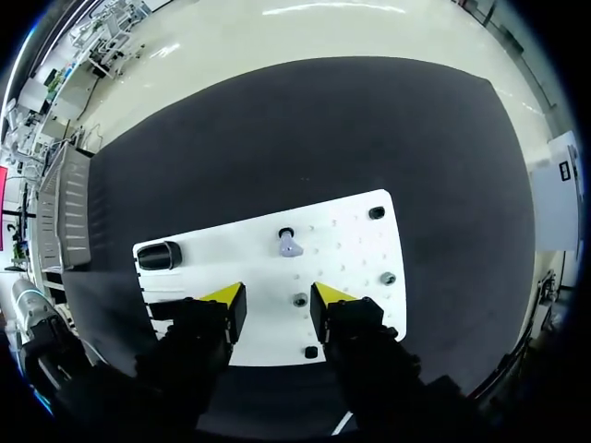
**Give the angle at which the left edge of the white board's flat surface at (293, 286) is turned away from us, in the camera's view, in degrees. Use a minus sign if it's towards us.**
5

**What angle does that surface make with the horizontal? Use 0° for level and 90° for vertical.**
1 degree

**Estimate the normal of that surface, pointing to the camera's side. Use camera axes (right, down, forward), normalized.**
(-0.08, -0.04, -1.00)

